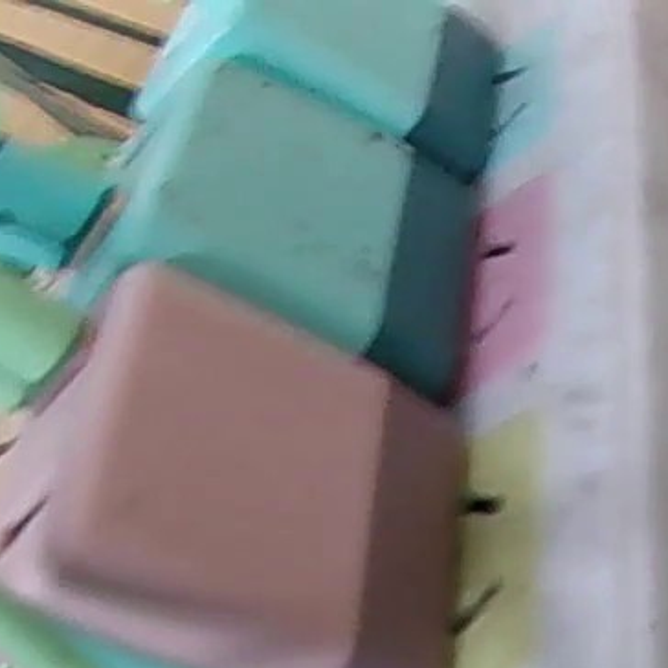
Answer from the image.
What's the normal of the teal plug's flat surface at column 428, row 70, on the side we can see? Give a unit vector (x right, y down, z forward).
x=0.60, y=-0.45, z=-0.66

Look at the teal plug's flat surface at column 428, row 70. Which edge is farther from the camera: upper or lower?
the upper edge

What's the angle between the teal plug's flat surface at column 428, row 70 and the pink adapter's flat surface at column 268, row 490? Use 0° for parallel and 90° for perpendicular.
3°

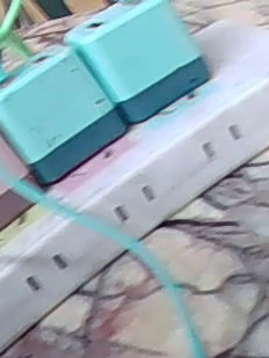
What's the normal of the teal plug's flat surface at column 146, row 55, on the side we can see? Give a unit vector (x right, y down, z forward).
x=0.41, y=0.25, z=-0.88

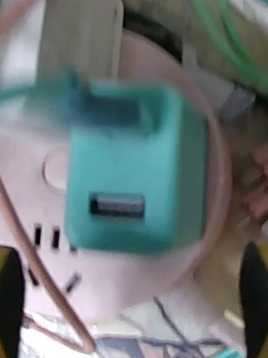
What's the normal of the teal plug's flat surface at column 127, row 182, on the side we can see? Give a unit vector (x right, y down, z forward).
x=-0.25, y=0.00, z=-0.97

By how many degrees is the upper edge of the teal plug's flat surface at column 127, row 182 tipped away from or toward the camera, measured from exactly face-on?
toward the camera by 1°

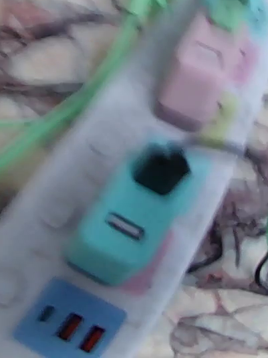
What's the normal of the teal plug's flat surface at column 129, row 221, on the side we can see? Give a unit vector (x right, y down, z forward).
x=0.20, y=-0.28, z=-0.94

